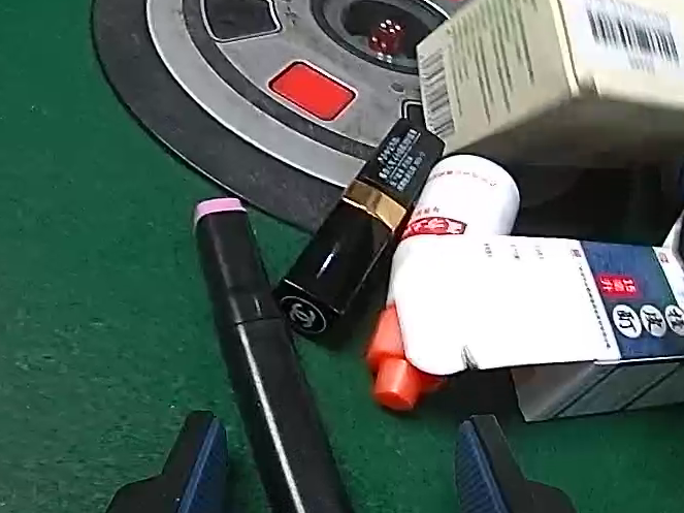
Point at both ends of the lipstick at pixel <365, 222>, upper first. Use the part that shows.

<432, 109> and <299, 334>

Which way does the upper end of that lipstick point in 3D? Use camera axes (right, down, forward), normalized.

(0.43, -0.72, 0.55)

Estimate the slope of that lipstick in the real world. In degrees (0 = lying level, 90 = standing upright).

6°.

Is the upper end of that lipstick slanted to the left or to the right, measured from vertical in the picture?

Right.

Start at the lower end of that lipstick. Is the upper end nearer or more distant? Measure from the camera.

More distant.

